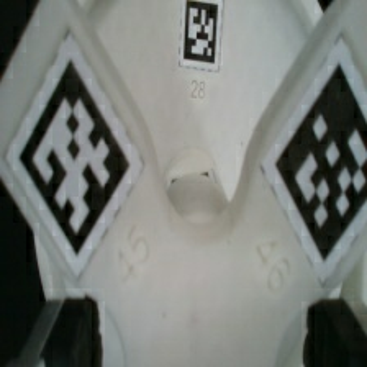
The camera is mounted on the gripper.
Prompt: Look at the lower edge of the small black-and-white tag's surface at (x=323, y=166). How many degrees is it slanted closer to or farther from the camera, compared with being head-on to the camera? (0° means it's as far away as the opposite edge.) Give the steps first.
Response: Normal (right, down, forward): (-0.03, 0.20, -0.98)
Result: 10 degrees farther

